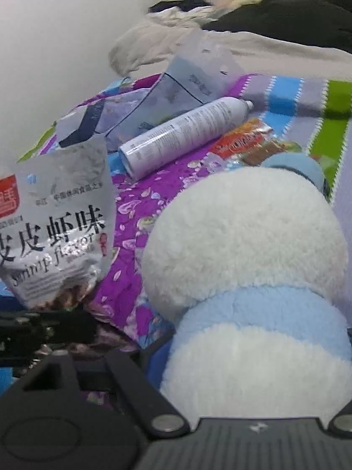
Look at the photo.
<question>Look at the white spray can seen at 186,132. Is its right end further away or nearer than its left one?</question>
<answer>Further away.</answer>
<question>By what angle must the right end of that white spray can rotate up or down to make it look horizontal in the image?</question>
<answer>Turn it 27° down.</answer>
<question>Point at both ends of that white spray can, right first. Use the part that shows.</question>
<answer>251,101 and 124,167</answer>
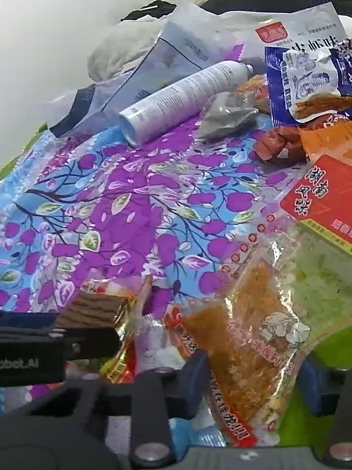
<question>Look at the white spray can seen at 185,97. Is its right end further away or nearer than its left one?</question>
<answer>Further away.</answer>
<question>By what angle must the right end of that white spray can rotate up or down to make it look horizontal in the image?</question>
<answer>Turn it 29° down.</answer>
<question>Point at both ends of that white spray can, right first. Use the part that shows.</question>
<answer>249,64 and 123,135</answer>
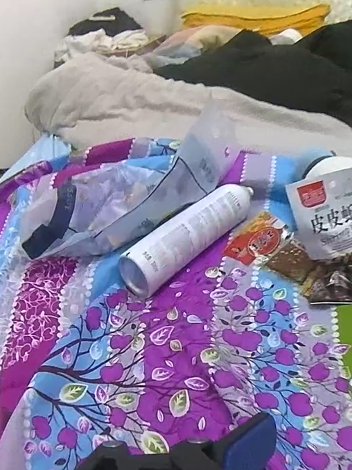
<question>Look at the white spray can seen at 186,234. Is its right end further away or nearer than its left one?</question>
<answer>Further away.</answer>
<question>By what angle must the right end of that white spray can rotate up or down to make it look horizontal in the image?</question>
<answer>Turn it 38° down.</answer>
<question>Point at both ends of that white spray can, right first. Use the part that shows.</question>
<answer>251,188 and 126,285</answer>
